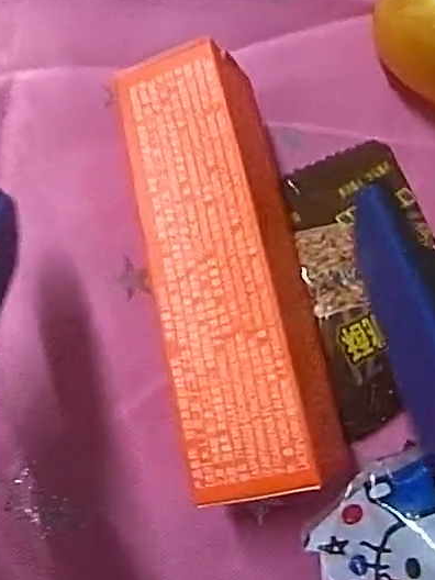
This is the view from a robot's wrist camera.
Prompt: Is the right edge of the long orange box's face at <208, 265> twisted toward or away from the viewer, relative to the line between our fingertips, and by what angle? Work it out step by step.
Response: Normal (right, down, forward): x=-0.36, y=-0.06, z=-0.93
Line between the fingertips: x=1.00, y=-0.01, z=0.07
Result: Toward the viewer by 25 deg

